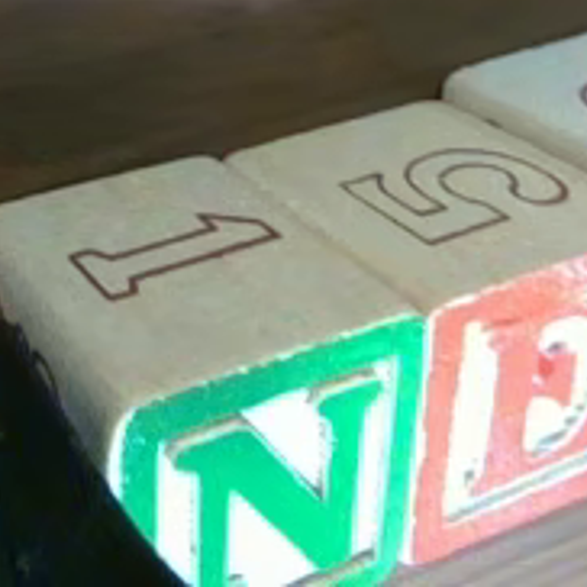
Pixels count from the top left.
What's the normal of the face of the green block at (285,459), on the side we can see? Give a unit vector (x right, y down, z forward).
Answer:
x=0.60, y=0.46, z=-0.66
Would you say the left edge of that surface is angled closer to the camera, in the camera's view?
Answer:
Yes
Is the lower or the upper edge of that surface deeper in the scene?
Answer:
Lower
